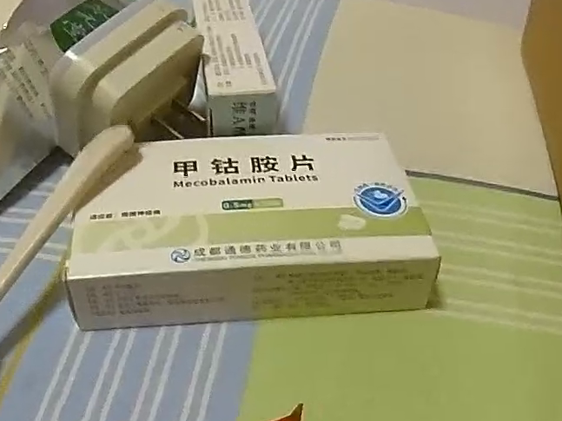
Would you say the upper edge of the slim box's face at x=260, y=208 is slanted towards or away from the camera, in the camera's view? away
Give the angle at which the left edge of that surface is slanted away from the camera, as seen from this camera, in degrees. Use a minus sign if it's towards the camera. -3
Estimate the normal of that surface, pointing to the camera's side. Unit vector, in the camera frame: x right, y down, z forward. (0.05, -0.75, -0.66)
